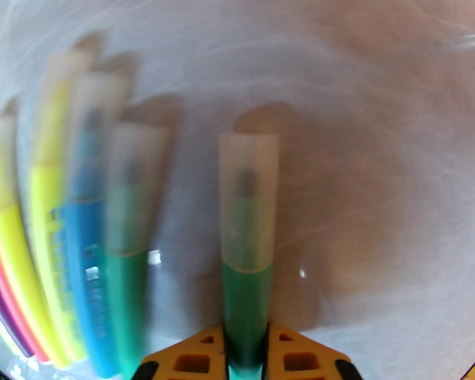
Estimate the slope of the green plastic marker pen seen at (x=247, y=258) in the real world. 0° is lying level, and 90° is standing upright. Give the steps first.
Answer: Ends: upper (x=249, y=133); lower (x=243, y=379)
Axis, lower to upper (right, down, forward): (0.01, -1.00, -0.08)
Up: (0.04, 0.25, -0.97)
Result: 10 degrees
